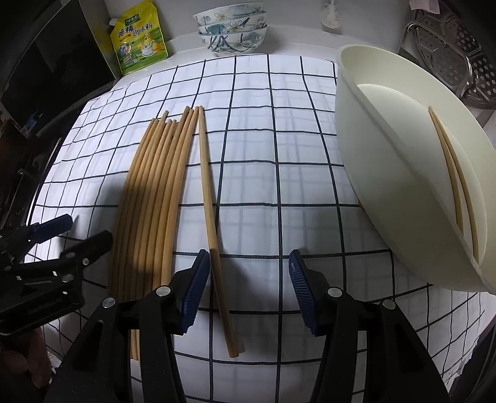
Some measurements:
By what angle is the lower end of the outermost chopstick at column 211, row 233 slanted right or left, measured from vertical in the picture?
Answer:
7 degrees right.
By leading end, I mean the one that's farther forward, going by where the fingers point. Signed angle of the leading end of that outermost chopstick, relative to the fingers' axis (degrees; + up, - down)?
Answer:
53
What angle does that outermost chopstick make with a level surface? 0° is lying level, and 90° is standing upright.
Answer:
0 degrees.
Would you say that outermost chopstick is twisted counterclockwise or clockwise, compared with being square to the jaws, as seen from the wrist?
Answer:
Counterclockwise.
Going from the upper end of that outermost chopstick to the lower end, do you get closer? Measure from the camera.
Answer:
Yes.
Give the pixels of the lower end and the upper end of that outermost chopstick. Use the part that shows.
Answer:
column 233, row 357 and column 201, row 106
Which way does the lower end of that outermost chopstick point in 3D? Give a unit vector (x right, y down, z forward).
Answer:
x=0.18, y=0.89, z=-0.42
